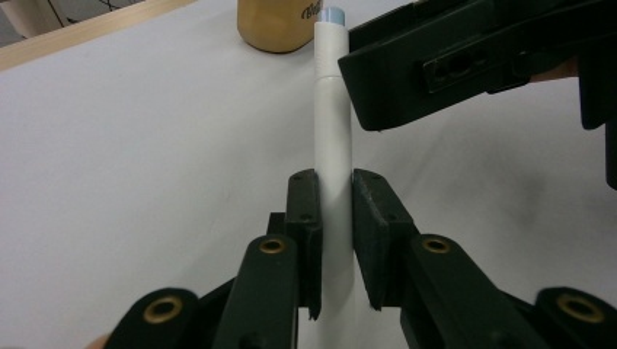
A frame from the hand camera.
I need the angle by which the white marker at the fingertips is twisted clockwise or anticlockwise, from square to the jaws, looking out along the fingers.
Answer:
1° anticlockwise
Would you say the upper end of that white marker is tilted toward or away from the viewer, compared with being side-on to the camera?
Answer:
away from the viewer
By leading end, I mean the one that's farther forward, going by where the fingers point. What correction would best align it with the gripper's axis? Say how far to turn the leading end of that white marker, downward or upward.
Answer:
turn it 65° downward
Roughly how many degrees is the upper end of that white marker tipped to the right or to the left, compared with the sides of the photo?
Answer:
1° to the left
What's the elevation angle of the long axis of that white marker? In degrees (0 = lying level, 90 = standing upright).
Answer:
34°
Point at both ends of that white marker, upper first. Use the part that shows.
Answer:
(330, 7) and (339, 348)
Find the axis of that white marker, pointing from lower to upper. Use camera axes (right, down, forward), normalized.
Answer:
(-0.01, -0.99, 0.12)
